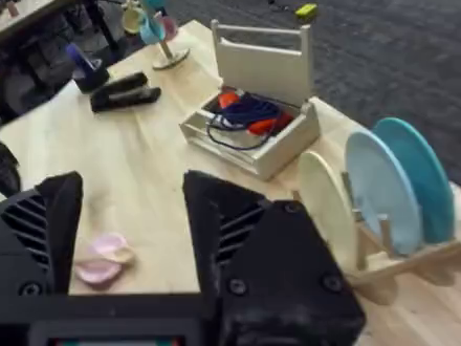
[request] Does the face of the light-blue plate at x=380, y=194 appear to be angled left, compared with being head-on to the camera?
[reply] yes
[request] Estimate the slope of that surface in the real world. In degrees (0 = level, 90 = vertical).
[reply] 77°
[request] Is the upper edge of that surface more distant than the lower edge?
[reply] no
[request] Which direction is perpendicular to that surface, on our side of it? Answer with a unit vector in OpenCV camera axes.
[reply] (-0.96, 0.24, -0.15)
